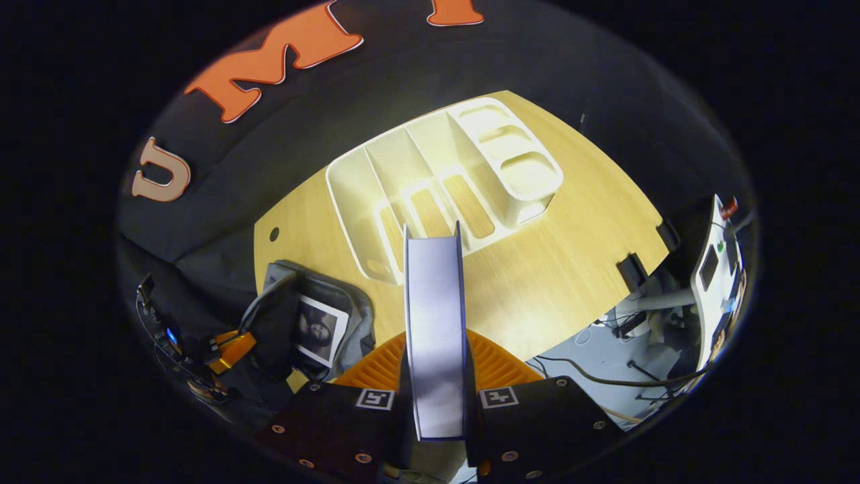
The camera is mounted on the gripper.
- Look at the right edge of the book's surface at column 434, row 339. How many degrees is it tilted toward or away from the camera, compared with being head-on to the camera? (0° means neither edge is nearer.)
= 1° toward
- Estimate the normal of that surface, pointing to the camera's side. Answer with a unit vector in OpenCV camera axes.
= (-0.04, -0.33, -0.94)
